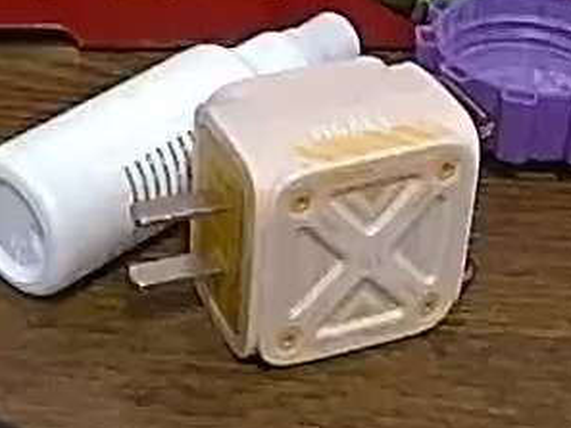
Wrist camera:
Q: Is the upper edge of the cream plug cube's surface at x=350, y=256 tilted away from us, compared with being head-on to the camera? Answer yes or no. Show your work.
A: Normal (right, down, forward): [0.39, 0.49, -0.78]
Result: no
